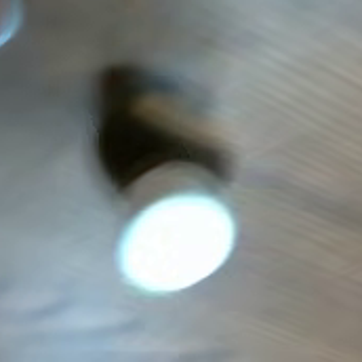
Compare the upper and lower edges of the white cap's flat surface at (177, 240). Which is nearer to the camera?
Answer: upper
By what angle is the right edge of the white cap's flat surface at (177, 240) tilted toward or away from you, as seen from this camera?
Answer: away by 6°
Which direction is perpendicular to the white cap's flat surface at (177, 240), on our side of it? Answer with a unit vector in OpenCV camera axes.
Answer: x=0.09, y=0.47, z=-0.88
